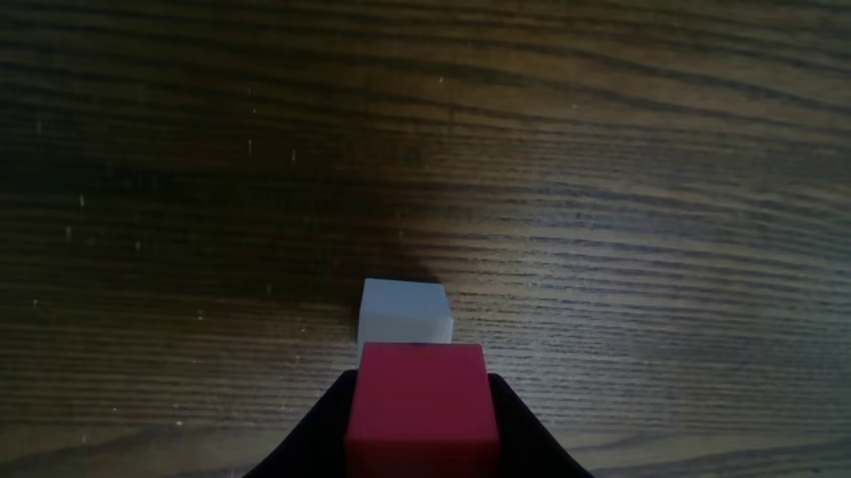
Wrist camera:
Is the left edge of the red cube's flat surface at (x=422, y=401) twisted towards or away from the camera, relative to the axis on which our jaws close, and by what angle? towards by 4°
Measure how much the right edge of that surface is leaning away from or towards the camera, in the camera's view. away by 5°
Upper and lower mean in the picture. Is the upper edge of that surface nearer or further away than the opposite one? further away
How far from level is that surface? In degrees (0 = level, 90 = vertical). 79°
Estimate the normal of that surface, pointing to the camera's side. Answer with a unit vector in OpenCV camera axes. (0.07, -0.91, -0.41)
